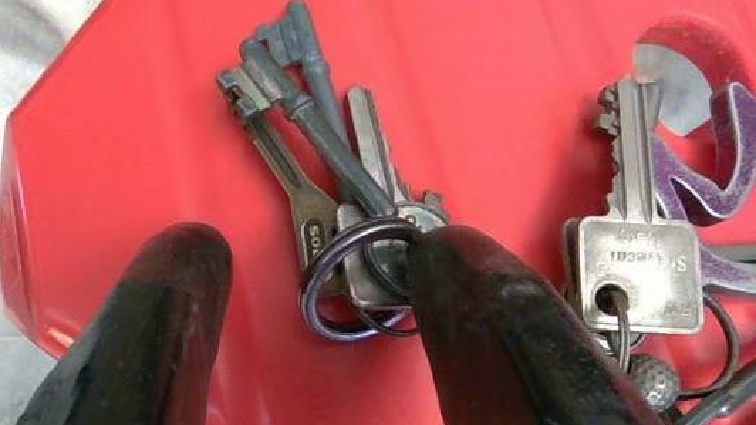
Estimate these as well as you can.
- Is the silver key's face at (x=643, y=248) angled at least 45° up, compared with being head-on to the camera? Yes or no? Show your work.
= Normal (right, down, forward): (0.16, -0.39, -0.90)
Result: no
